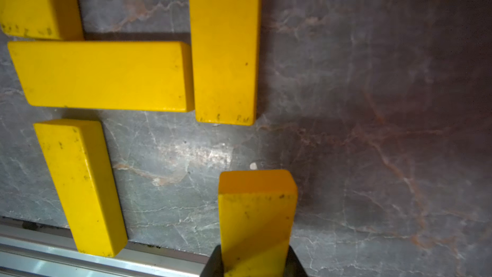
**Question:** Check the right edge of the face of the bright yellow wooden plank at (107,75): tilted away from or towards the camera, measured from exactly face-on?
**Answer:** Towards

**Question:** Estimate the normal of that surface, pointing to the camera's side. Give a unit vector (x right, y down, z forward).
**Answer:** (-0.10, 0.23, -0.97)

